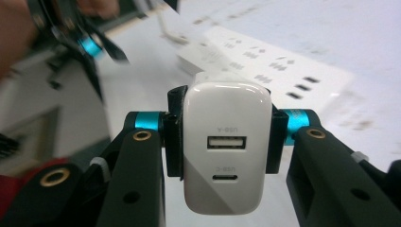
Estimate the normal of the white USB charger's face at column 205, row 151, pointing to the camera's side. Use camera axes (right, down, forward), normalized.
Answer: x=-0.03, y=0.25, z=-0.97
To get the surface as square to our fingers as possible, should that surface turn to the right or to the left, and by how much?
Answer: Turn it 2 degrees right
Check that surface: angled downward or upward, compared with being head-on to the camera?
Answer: Down
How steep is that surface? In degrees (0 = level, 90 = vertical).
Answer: 56 degrees
